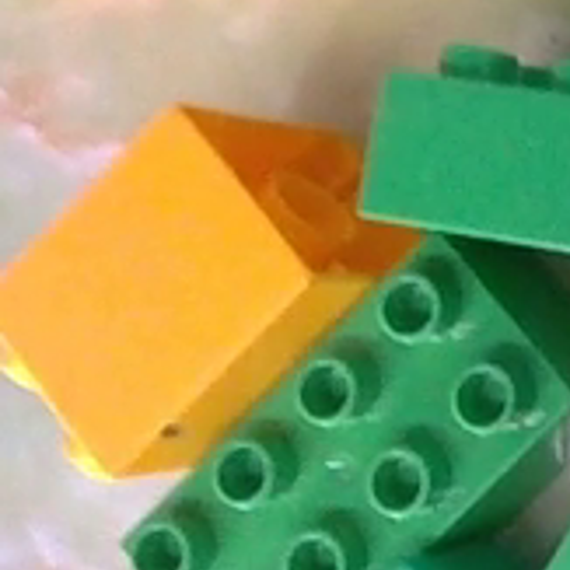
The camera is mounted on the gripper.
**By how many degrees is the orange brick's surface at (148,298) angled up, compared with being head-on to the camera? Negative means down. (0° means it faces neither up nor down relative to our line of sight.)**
3

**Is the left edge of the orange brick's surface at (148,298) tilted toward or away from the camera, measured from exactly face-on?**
Away.

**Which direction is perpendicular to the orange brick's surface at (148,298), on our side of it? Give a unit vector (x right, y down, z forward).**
x=-0.64, y=-0.04, z=-0.76

